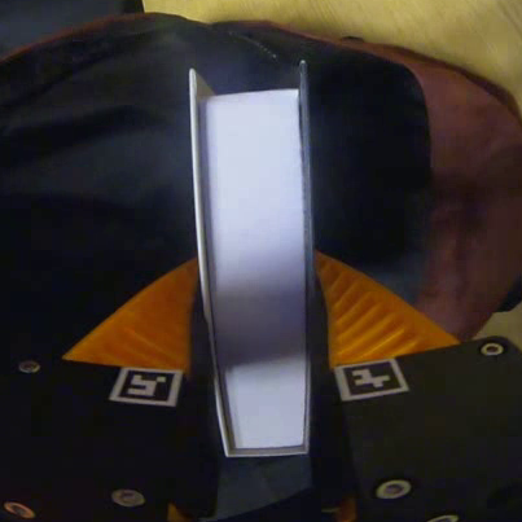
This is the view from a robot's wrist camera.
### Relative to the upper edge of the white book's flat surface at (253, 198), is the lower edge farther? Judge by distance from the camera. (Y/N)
Y

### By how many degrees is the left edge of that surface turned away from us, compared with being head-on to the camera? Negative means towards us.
4

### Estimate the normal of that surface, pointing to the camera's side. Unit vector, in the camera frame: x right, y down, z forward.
x=-0.05, y=0.32, z=-0.95

